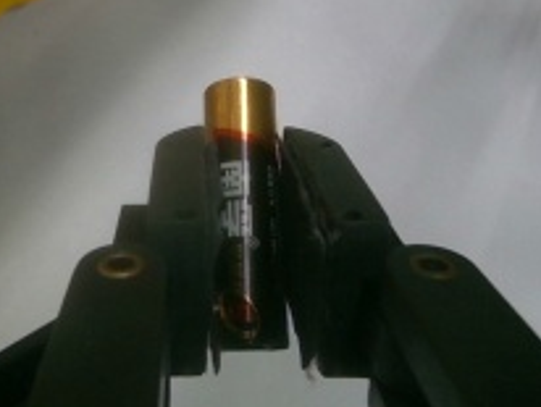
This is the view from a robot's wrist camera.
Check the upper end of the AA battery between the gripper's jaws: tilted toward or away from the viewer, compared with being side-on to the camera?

Away

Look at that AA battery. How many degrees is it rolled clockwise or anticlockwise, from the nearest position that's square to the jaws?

Anticlockwise by 1°

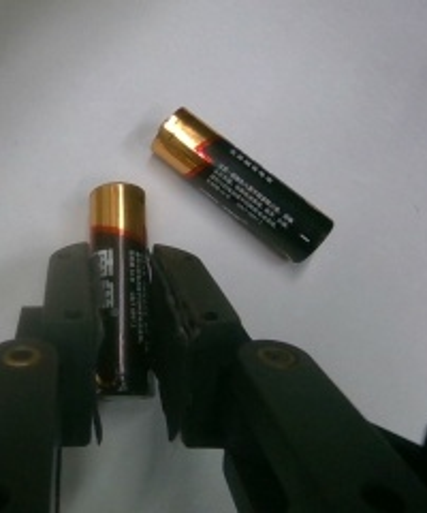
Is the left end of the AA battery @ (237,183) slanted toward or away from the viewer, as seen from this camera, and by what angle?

0°

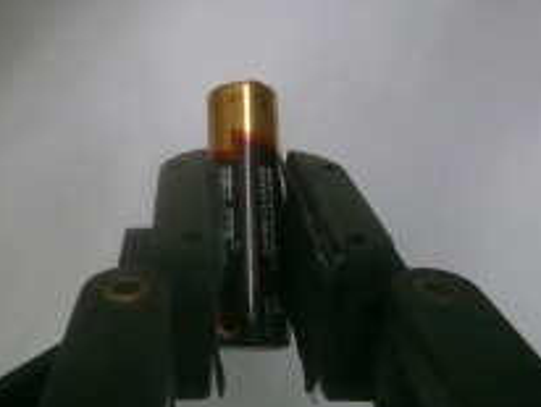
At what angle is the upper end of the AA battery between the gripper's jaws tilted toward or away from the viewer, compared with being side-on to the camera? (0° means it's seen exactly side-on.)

Away by 3°

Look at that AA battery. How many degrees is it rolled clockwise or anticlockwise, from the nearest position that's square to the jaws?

Anticlockwise by 1°

